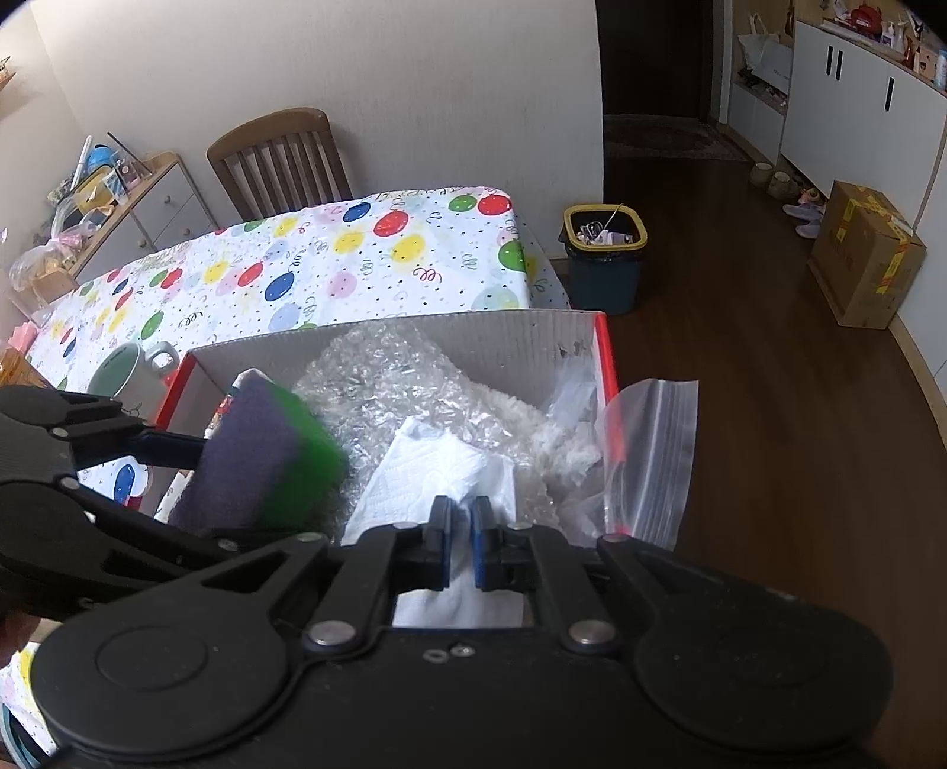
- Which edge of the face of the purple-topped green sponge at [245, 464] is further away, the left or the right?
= left
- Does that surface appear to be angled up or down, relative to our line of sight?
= up
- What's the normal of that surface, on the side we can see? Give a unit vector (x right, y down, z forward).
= x=-0.42, y=-0.49, z=-0.77
